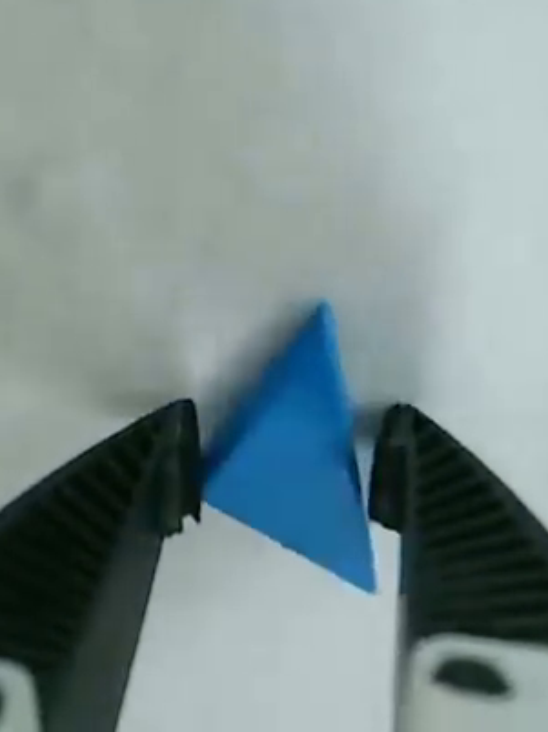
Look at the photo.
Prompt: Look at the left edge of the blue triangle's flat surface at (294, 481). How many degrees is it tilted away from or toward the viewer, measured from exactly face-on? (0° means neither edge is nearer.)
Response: Toward by 2 degrees

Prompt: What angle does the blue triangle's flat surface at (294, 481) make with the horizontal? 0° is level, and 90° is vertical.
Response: 8 degrees

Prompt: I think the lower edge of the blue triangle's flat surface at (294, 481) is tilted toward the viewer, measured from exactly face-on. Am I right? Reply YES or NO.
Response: NO

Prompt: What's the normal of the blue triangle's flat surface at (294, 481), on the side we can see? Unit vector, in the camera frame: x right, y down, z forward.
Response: (0.01, 0.38, -0.92)

